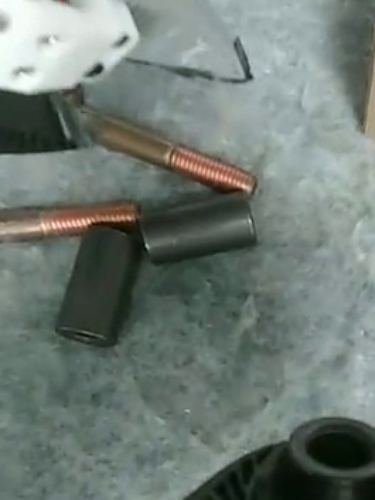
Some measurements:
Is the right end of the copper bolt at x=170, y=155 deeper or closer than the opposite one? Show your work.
Ends: right x=255, y=189; left x=76, y=118
Axis, left to right (right, down, forward): [0.90, 0.34, -0.27]
Result: Closer
